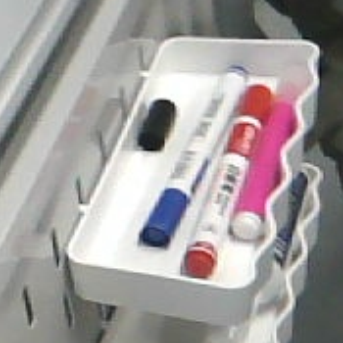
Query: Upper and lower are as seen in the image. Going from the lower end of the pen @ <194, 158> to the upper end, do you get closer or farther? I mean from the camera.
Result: farther
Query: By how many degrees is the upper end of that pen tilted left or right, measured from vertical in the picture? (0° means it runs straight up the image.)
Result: right by 27 degrees
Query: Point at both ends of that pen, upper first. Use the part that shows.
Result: <240, 67> and <150, 245>
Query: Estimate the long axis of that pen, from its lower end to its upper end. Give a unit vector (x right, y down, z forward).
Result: (0.29, -0.63, 0.72)
